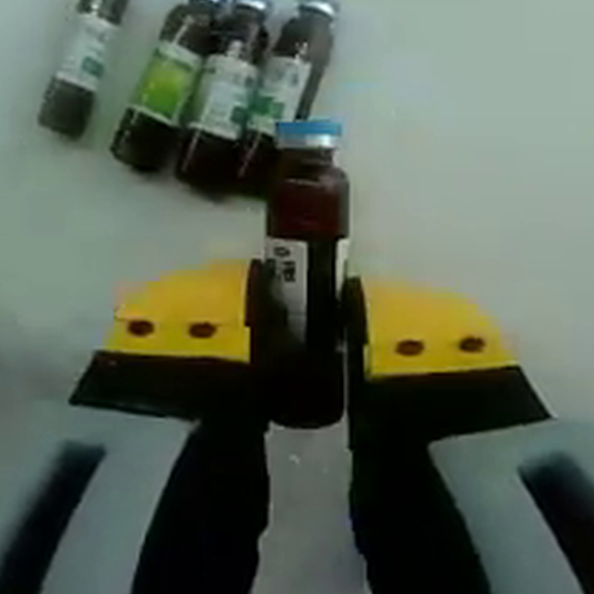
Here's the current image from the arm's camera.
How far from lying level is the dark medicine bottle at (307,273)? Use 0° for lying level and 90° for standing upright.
1°
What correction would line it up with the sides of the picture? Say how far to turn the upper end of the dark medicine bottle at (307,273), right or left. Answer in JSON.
{"turn": "left", "degrees": 1}
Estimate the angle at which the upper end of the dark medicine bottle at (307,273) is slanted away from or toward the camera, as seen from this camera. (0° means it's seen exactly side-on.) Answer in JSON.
{"direction": "toward", "degrees": 3}
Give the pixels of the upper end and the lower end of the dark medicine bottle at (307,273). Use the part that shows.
(310,120) and (305,425)
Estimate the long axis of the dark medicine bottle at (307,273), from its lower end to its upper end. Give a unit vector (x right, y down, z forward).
[0.02, -1.00, -0.09]
